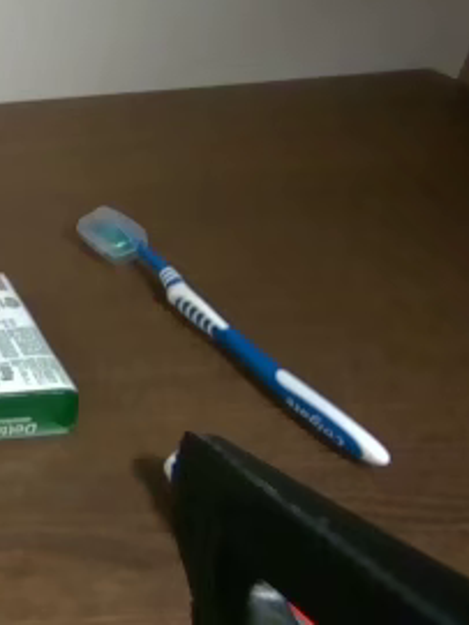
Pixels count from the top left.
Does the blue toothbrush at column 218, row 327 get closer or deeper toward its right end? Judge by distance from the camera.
Closer
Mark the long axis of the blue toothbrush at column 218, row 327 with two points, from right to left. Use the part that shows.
column 377, row 471 and column 89, row 210
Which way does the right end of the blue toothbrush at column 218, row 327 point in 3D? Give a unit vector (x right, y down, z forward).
(0.58, 0.57, -0.58)
